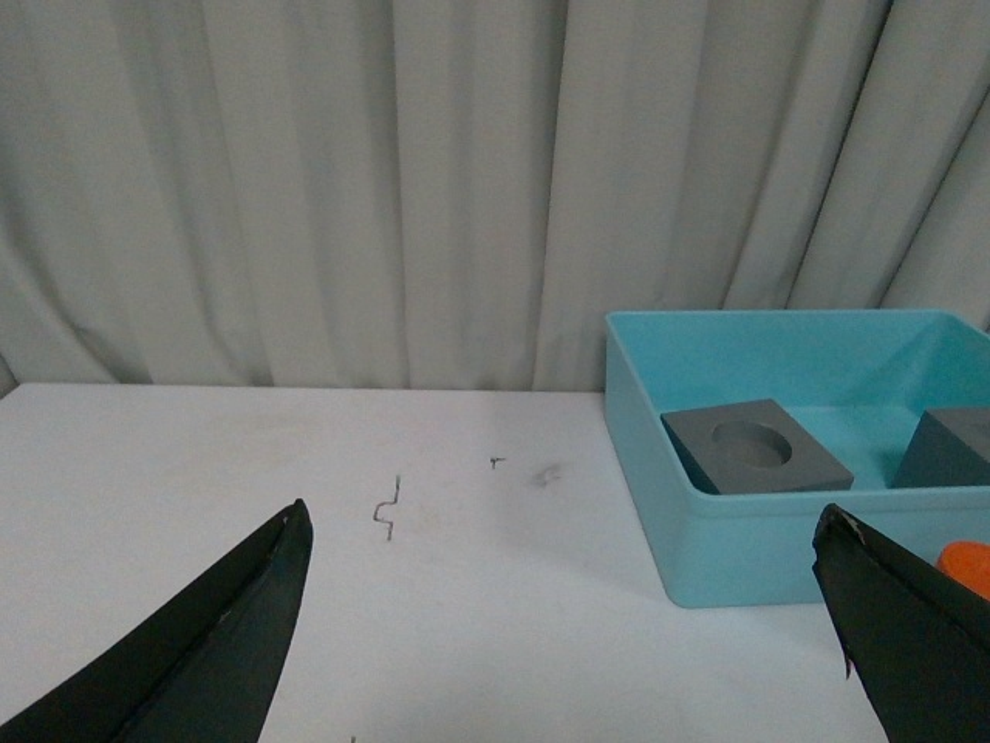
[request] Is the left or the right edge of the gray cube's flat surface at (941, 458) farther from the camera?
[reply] left
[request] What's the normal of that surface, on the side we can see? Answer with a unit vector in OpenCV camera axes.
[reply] x=-1.00, y=0.03, z=-0.08
